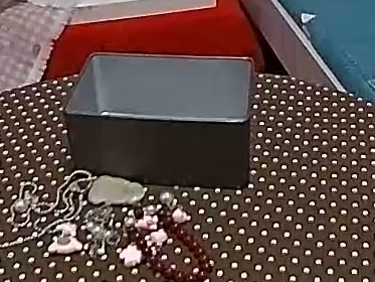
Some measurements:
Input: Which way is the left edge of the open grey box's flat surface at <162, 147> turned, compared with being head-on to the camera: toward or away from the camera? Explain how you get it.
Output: Normal (right, down, forward): [-0.12, 0.61, -0.78]
Result: Away
